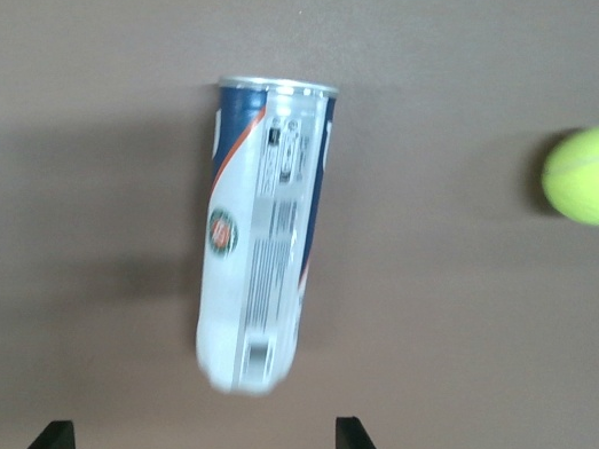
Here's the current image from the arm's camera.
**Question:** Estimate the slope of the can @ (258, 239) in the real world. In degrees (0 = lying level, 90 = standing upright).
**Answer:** 2°

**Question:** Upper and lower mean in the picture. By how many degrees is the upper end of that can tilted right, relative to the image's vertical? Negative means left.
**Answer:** 6

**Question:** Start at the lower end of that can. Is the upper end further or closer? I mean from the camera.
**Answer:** closer

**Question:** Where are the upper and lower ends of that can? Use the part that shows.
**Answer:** (275, 78) and (242, 394)

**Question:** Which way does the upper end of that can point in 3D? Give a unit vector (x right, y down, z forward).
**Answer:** (0.13, -0.95, -0.29)

